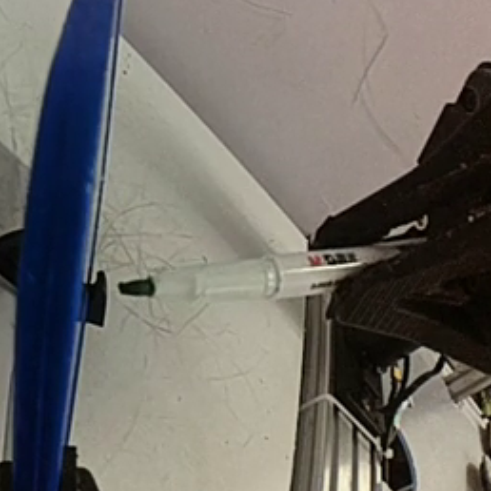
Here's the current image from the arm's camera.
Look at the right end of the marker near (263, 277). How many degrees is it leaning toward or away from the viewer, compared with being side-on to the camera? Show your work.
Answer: Ends: right (407, 256); left (119, 293)
Axis, left to right (right, down, forward): (0.86, -0.08, 0.51)
Result: Away from the viewer by 34 degrees.
